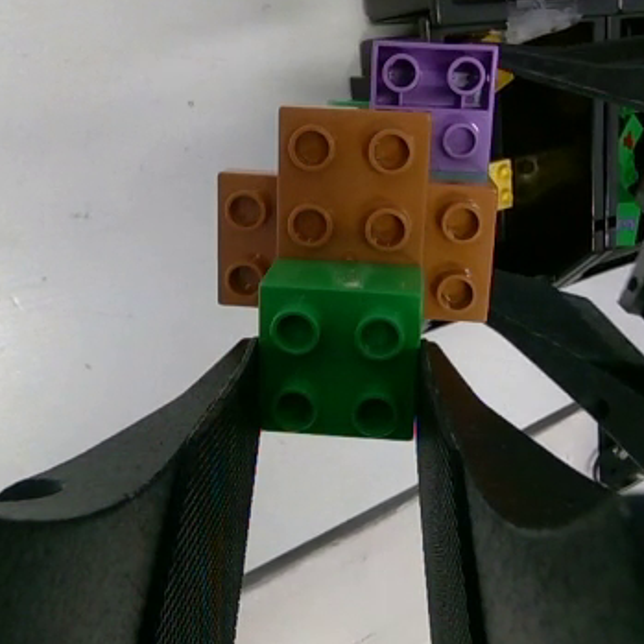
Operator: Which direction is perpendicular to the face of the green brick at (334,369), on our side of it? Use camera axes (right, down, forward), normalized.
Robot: (-0.13, 0.29, -0.95)
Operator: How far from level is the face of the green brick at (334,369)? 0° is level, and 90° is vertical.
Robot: 34 degrees
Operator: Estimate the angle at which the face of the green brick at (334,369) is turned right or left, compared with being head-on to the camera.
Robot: Left by 7 degrees
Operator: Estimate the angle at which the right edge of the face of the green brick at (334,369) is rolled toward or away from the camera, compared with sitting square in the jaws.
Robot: Toward the camera by 3 degrees
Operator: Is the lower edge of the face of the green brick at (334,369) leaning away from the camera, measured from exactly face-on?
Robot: Yep
